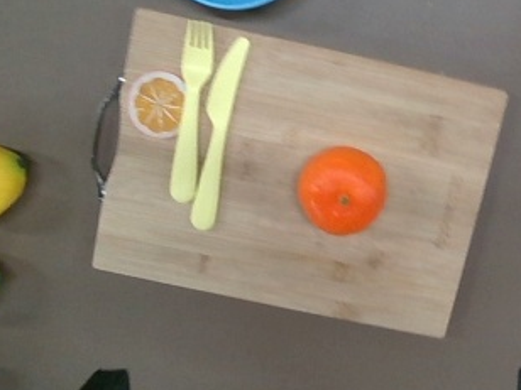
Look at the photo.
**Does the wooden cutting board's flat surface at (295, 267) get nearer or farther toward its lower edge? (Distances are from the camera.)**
farther

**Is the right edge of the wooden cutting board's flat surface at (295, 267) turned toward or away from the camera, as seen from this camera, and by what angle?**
toward the camera by 4°

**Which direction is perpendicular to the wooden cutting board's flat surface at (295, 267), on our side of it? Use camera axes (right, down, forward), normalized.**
x=-0.11, y=0.24, z=-0.96

